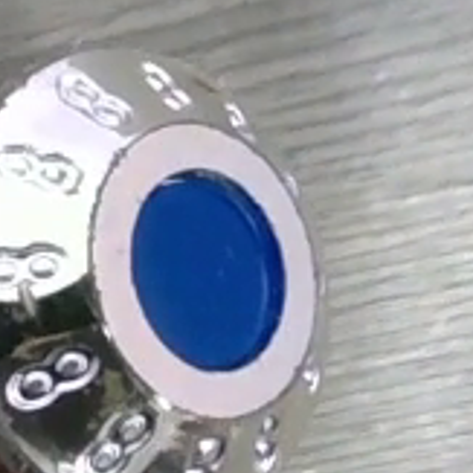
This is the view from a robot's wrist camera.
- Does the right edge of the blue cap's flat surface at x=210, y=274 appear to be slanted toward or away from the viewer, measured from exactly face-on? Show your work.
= Normal (right, down, forward): x=0.65, y=-0.15, z=-0.75
Result: away from the viewer
